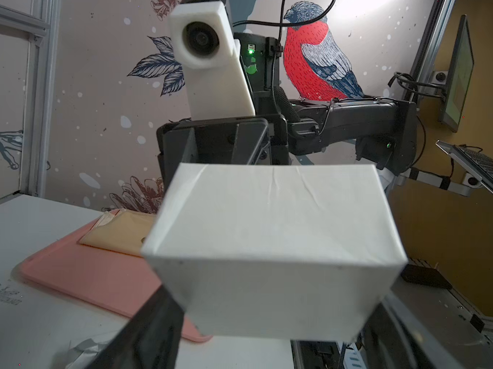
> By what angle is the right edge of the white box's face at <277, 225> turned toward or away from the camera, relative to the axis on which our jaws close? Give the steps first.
Normal (right, down, forward): [-0.11, -0.61, -0.79]
Line between the fingertips: [1.00, 0.00, -0.10]
Result: Toward by 2 degrees
